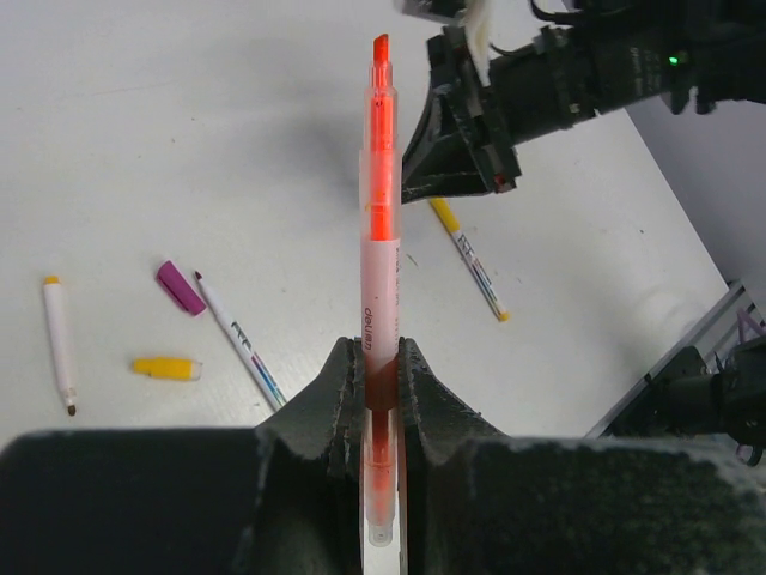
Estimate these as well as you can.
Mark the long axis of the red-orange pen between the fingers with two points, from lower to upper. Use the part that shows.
(380, 545) and (381, 35)
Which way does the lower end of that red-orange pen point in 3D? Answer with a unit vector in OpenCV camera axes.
(0.00, 0.97, 0.24)
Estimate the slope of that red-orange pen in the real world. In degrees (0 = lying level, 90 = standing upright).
29°
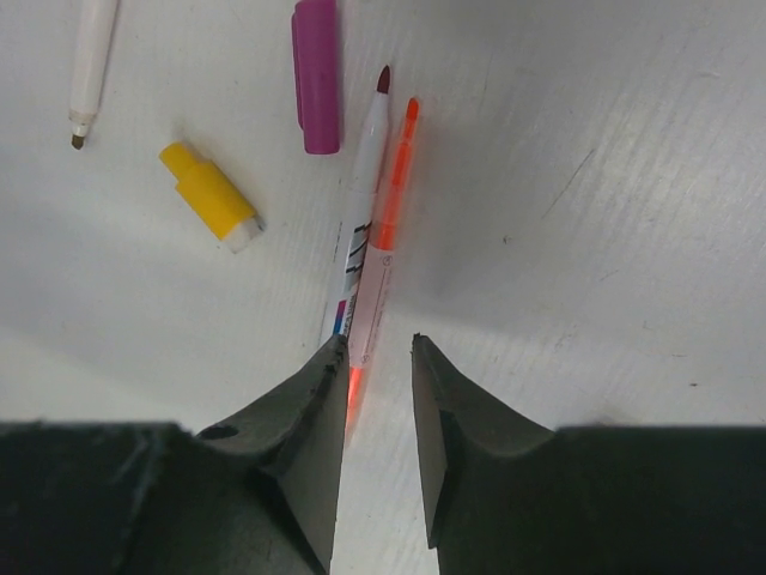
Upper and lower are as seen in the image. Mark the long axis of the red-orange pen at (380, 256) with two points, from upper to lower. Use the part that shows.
(414, 98) and (347, 408)
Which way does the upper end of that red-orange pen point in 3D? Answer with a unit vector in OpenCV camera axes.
(0.20, -0.86, -0.47)
